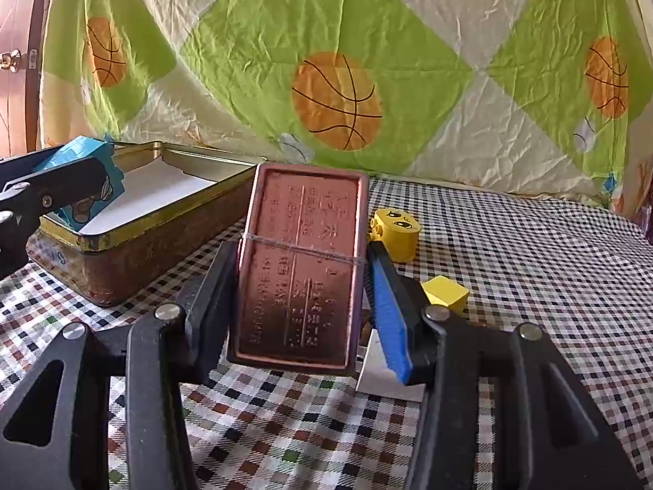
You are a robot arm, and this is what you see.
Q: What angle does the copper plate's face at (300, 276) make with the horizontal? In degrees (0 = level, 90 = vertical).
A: 49 degrees
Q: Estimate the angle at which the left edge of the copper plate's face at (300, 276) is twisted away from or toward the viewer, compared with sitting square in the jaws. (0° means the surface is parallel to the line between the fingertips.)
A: 1 degree away
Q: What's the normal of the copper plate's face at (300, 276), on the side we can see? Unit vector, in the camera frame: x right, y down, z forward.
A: (0.06, -0.23, -0.97)
